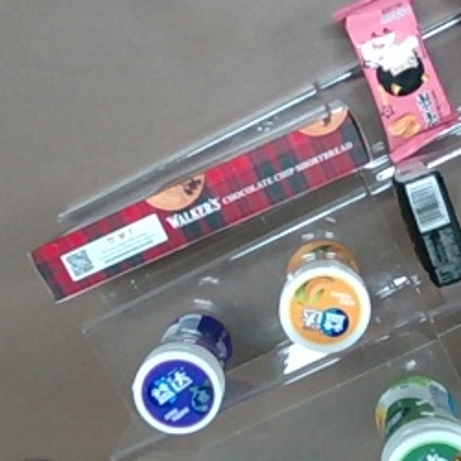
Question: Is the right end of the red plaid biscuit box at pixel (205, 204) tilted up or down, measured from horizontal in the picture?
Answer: Up

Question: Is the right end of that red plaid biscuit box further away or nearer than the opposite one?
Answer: Nearer

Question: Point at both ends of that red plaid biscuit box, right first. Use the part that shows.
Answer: (361, 136) and (41, 277)

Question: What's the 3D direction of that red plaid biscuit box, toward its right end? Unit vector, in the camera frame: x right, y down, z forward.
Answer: (0.90, -0.39, -0.19)

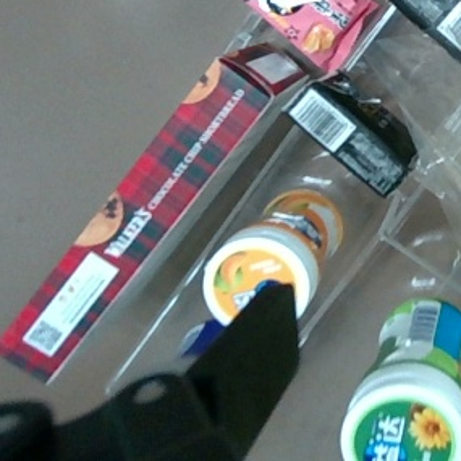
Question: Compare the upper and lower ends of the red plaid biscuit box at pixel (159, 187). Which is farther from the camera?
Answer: Lower

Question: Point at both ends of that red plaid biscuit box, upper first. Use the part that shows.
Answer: (270, 45) and (14, 367)

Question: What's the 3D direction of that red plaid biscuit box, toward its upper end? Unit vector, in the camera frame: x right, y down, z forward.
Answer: (0.51, -0.69, -0.52)

